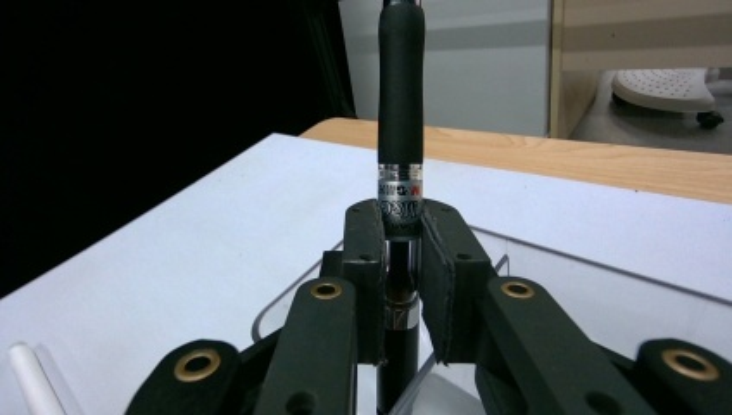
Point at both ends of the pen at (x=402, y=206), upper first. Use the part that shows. (x=401, y=0) and (x=402, y=413)
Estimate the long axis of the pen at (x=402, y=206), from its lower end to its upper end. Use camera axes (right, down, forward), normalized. (0.00, -1.00, 0.00)
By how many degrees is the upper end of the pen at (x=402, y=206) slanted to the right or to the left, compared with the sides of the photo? 0°
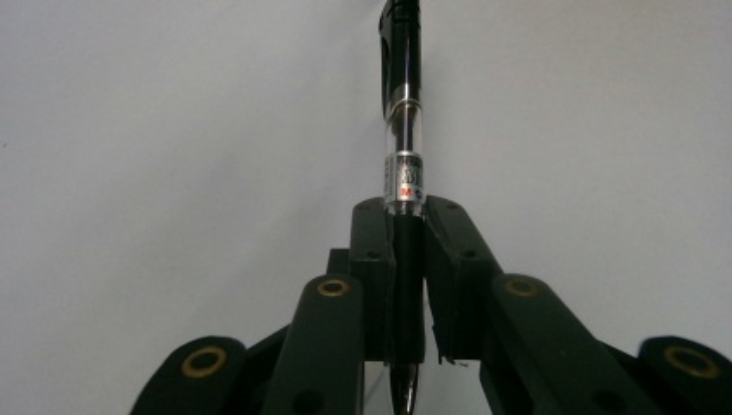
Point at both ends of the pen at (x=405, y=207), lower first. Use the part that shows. (x=408, y=414) and (x=401, y=0)
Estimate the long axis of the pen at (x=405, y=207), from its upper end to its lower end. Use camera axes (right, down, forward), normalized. (-0.01, 0.97, -0.23)
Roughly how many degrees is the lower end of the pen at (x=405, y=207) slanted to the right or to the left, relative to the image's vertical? 1° to the right
